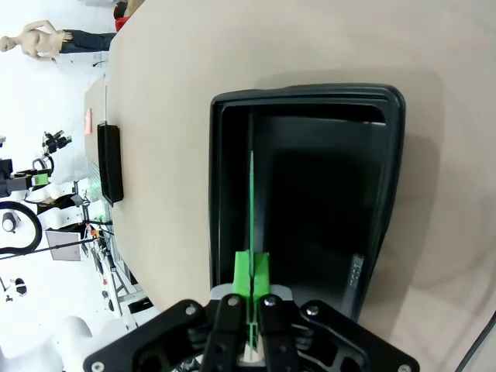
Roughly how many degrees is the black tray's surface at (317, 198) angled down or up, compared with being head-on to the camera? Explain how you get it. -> Normal (right, down, forward): x=-0.78, y=0.12, z=-0.62
Result: 11 deg down
